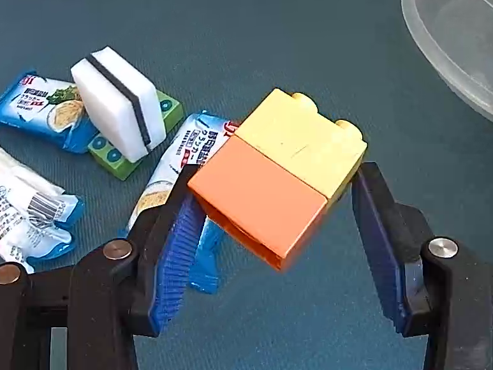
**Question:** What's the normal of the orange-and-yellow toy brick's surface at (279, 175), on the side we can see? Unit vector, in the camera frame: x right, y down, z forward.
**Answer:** [-0.06, -0.34, -0.94]

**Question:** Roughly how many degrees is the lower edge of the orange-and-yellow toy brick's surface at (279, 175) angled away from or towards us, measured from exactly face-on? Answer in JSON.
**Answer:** {"direction": "towards", "degrees": 21}

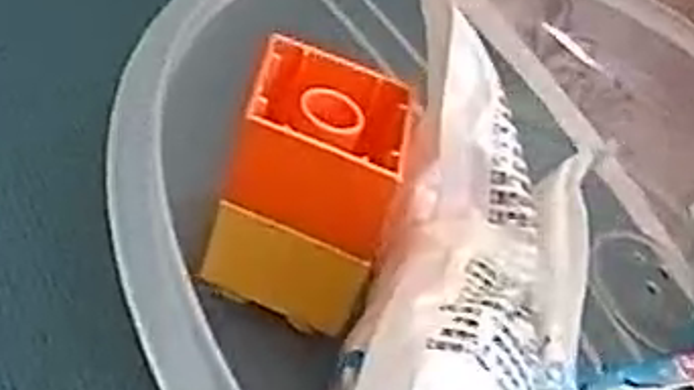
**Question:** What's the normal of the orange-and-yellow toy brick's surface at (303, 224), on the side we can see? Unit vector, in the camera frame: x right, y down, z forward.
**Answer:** [-0.13, 0.54, -0.83]

